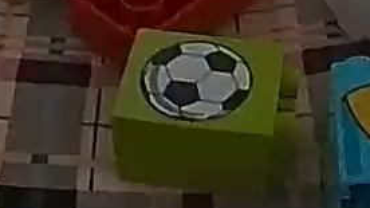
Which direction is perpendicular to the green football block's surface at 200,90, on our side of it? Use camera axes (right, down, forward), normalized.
(0.00, -0.58, -0.81)

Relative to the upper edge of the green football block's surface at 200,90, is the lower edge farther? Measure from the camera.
No.

